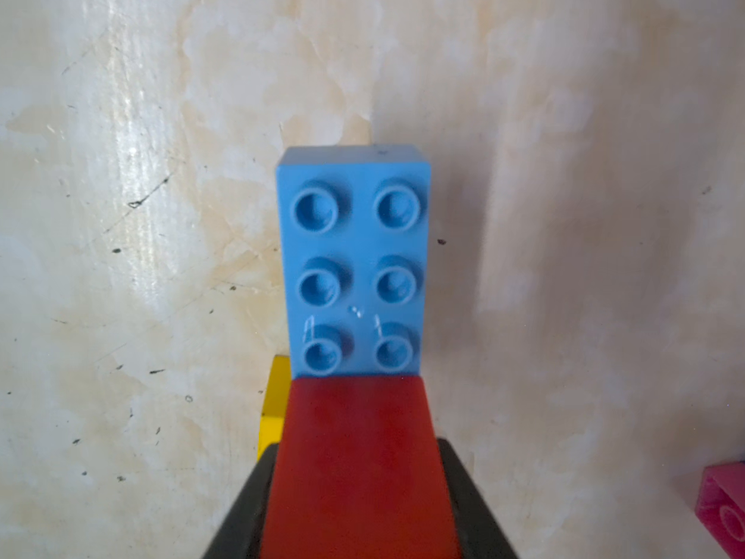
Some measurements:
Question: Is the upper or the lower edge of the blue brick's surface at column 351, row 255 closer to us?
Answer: the upper edge

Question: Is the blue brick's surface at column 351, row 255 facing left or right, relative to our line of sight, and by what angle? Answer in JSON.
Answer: {"direction": "right", "degrees": 2}

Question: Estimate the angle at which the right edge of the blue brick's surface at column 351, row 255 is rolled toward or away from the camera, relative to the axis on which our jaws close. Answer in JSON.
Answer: {"direction": "away", "degrees": 4}

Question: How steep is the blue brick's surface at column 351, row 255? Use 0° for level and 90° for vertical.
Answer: 2°

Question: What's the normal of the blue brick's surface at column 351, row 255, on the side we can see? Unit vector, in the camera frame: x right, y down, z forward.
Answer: [0.08, 0.41, -0.91]

